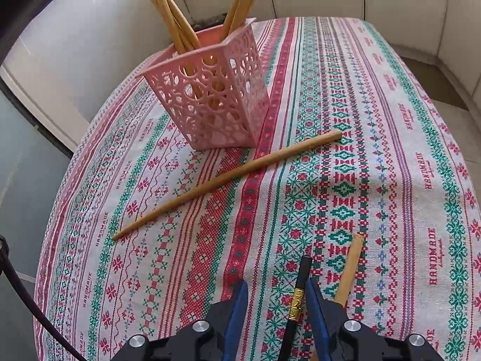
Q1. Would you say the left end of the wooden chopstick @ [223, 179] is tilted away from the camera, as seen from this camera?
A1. Yep.

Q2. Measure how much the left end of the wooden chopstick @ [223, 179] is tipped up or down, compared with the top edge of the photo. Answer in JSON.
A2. {"direction": "down", "degrees": 25}

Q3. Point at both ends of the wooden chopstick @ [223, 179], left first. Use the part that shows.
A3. [112, 239] and [342, 134]

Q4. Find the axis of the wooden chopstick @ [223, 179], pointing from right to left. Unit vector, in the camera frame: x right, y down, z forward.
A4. (-0.91, 0.40, 0.10)

